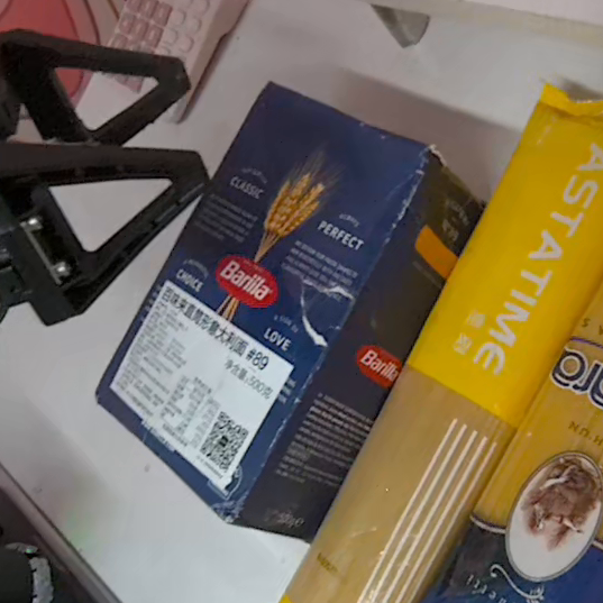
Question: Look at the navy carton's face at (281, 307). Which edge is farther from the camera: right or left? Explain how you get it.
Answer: Normal (right, down, forward): (-0.59, -0.40, -0.70)
Result: Left

